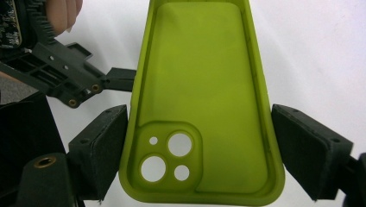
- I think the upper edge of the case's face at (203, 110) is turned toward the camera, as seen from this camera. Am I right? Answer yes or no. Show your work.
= Normal (right, down, forward): [0.01, -0.41, -0.91]
Result: No
